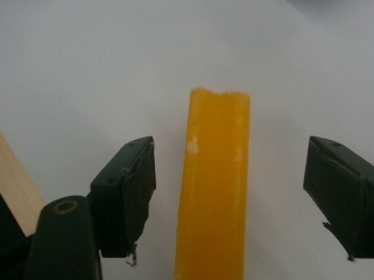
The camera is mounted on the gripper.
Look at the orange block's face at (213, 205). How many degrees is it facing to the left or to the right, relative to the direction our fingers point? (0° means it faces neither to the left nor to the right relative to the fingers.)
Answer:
1 degree to the left
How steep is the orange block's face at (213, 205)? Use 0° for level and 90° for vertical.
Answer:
1 degree
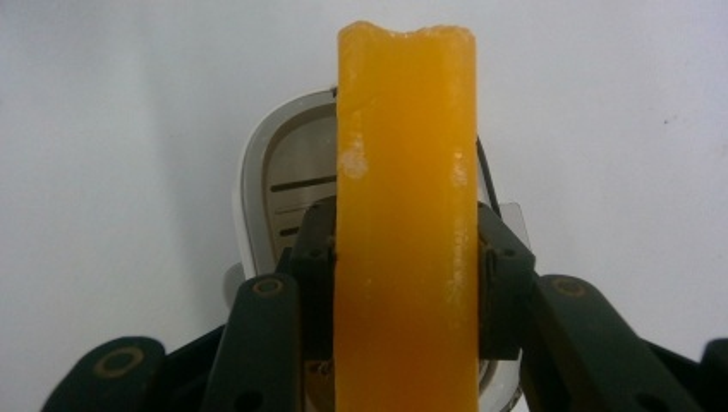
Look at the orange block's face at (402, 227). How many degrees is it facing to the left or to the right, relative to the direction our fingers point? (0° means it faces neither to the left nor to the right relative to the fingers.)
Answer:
3 degrees to the left
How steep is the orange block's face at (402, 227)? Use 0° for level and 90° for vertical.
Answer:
4 degrees
